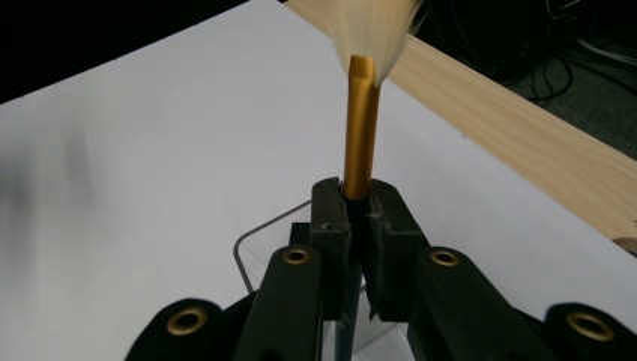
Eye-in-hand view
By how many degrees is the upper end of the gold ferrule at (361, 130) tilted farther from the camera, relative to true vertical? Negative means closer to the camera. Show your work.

Ends: upper (366, 56); lower (357, 199)
Axis, lower to upper (right, down, forward): [0.01, -0.91, -0.42]
Up: [-0.15, -0.59, -0.80]
Result: 29

